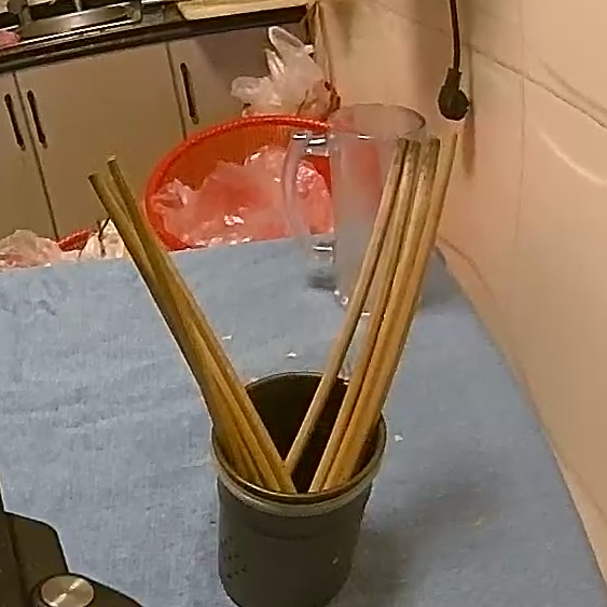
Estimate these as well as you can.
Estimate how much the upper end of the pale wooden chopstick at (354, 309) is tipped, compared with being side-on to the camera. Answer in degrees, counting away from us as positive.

-4

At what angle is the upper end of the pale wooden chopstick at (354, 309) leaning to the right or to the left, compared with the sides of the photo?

right by 19°

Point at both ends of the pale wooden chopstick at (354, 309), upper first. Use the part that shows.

(404, 137) and (286, 474)

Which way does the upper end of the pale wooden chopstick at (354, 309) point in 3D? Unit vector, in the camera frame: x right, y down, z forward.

[0.35, -0.93, -0.08]

